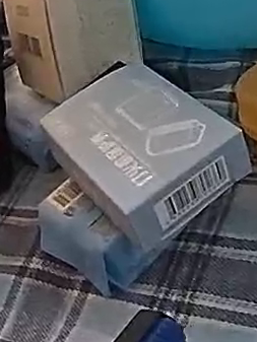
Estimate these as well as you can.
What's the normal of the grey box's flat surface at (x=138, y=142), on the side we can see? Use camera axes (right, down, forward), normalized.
[-0.29, -0.68, -0.67]
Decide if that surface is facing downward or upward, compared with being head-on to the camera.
Upward.
